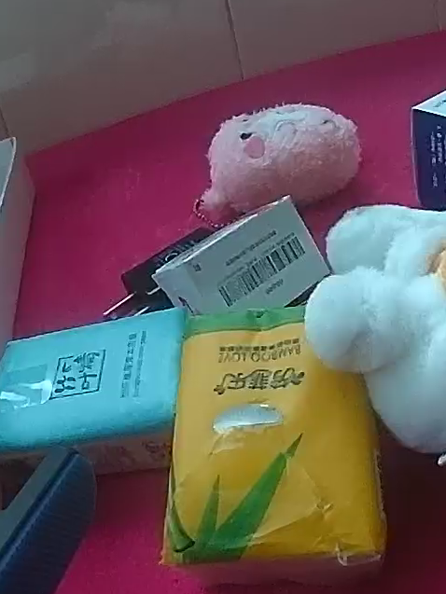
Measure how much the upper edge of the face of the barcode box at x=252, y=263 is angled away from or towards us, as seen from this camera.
8 degrees away from us
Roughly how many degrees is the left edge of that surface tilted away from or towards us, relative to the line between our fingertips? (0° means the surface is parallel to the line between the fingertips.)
29 degrees towards us
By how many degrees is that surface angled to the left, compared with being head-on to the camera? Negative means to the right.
-25
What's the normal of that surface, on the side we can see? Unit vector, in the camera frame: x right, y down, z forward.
(0.36, -0.07, -0.93)
